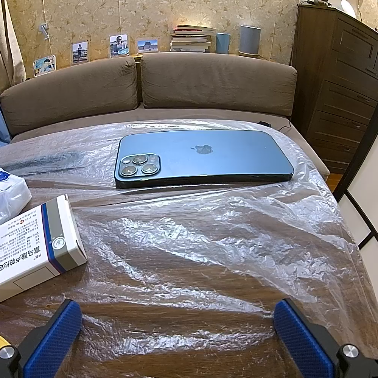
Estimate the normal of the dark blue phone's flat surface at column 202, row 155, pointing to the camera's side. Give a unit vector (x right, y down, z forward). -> (0.03, -0.72, -0.69)
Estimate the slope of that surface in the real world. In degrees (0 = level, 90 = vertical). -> 1 degree.
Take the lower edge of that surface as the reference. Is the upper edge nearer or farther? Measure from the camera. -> Farther.
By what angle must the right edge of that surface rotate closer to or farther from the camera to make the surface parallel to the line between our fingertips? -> 0 degrees.
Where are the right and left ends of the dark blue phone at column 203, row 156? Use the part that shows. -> column 294, row 159 and column 113, row 162
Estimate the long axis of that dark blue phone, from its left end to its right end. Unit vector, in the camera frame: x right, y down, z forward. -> (1.00, -0.05, 0.09)
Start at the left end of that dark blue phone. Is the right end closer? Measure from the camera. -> No.
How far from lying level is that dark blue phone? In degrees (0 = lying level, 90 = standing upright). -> 0 degrees.
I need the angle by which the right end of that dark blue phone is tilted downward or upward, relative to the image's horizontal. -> 1 degree up.
